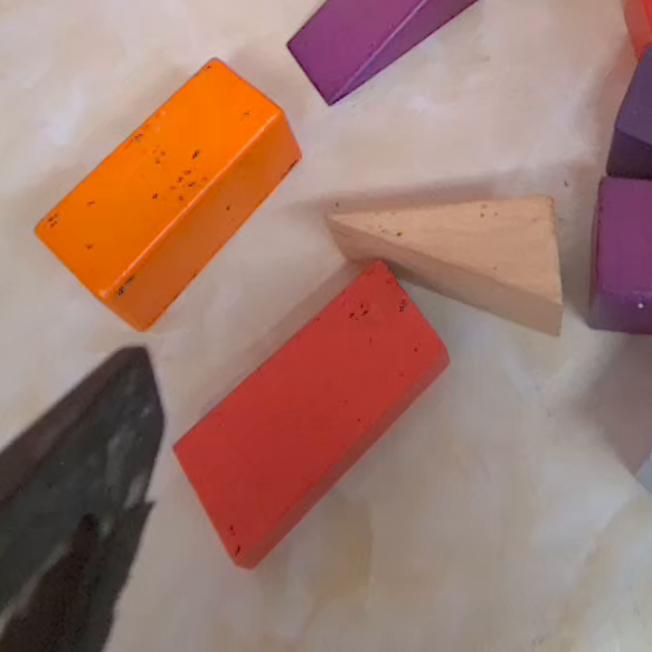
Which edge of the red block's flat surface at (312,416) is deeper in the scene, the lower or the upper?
upper
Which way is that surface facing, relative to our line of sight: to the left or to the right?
left
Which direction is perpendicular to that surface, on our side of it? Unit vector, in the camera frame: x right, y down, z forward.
x=-0.18, y=-0.22, z=-0.96
